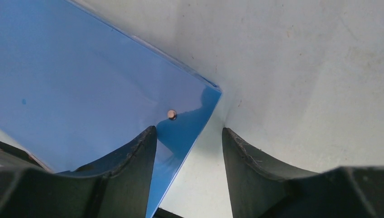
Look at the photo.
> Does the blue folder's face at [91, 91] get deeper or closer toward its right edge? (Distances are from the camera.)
Closer
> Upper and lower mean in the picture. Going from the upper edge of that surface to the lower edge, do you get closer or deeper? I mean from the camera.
Deeper
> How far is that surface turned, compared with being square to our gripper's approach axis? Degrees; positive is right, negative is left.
-19
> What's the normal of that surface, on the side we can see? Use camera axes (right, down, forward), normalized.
(-0.27, 0.21, -0.94)
